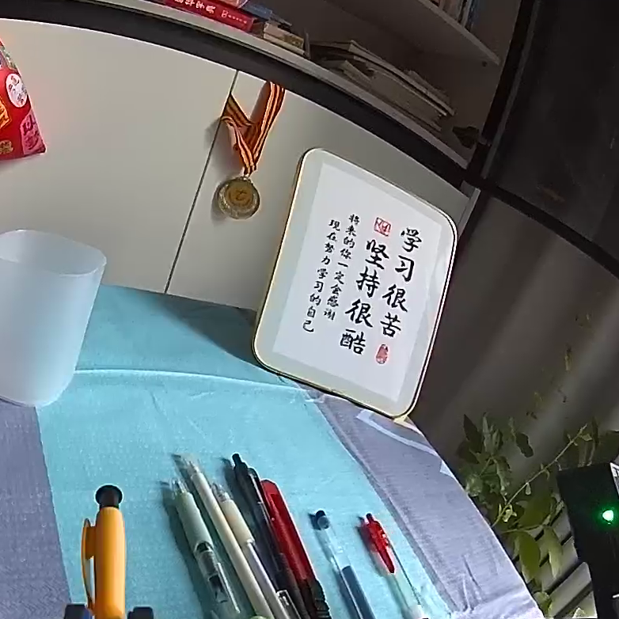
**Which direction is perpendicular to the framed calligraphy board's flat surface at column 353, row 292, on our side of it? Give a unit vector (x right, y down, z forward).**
x=0.37, y=-0.04, z=-0.93

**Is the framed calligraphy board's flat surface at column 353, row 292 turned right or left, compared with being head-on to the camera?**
Right.

